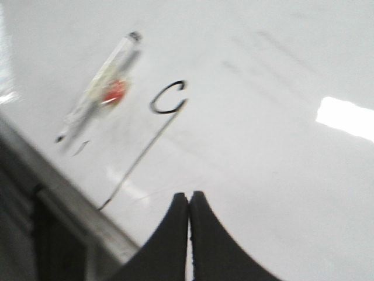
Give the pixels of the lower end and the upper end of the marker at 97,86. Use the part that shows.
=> 57,142 and 136,31
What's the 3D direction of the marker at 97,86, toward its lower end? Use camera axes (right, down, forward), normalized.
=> x=-0.53, y=0.84, z=-0.12
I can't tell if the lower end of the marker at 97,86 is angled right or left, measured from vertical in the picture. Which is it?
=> Left
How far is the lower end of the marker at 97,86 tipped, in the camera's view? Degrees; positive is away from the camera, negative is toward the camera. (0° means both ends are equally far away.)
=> -6
